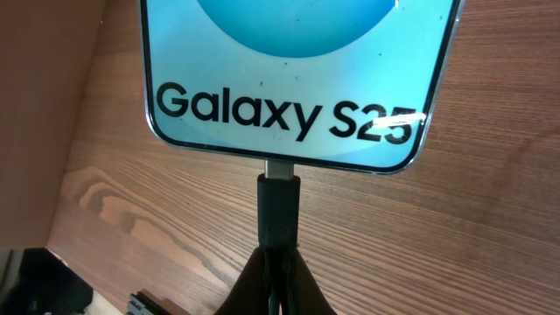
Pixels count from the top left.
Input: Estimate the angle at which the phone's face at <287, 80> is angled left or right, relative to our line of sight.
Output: 8° left
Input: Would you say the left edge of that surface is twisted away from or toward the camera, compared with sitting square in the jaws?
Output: away
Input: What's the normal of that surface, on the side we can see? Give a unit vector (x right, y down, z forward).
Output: [-0.16, 0.30, -0.94]
